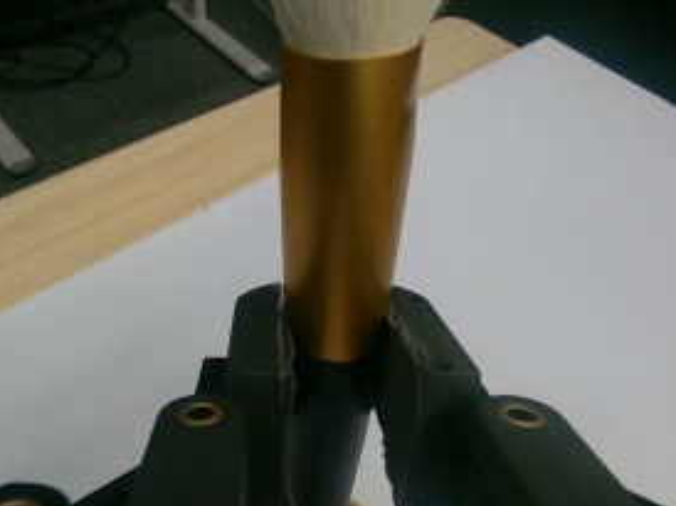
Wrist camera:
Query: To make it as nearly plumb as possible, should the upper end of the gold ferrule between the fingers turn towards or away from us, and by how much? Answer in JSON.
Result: {"turn": "towards", "degrees": 21}
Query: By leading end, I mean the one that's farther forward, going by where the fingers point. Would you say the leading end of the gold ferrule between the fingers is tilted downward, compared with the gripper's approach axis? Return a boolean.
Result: true
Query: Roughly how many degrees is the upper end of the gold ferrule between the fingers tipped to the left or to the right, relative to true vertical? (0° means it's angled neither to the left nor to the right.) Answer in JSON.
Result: {"direction": "left", "degrees": 10}
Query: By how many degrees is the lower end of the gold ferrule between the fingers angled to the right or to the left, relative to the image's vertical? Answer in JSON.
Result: {"direction": "left", "degrees": 6}
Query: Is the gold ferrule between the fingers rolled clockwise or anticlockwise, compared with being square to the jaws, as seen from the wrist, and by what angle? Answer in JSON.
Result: {"direction": "clockwise", "degrees": 2}
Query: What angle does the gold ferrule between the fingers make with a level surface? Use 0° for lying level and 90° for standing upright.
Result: 68°
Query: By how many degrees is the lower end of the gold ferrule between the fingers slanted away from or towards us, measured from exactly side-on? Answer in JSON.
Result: {"direction": "away", "degrees": 25}
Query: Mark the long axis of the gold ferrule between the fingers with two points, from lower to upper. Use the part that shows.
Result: column 327, row 359 and column 361, row 45
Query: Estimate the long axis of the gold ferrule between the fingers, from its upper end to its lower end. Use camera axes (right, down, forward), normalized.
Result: [-0.09, 0.88, 0.46]
